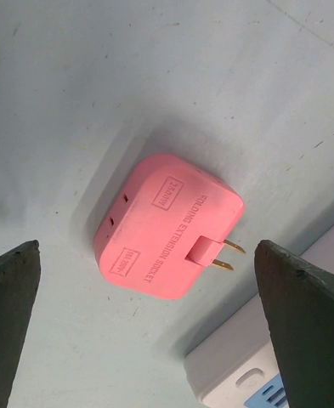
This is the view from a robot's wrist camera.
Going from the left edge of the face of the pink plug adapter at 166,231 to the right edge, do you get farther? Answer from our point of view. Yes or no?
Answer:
Yes.
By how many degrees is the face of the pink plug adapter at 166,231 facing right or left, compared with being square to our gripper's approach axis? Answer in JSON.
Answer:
{"direction": "right", "degrees": 18}
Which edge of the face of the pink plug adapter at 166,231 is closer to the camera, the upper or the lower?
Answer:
Upper.
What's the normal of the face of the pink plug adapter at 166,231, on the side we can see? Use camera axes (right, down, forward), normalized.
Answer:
[0.32, 0.45, -0.83]
